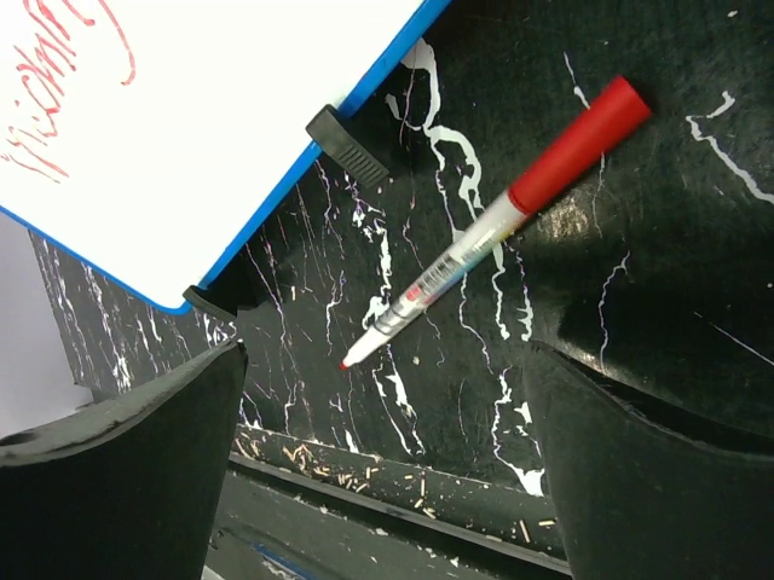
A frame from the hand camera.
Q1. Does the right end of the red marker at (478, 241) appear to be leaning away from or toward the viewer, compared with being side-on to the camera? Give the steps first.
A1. Ends: right (637, 93); left (341, 368)
Axis, left to right (right, down, forward): (0.51, -0.53, -0.68)
Result: toward the viewer

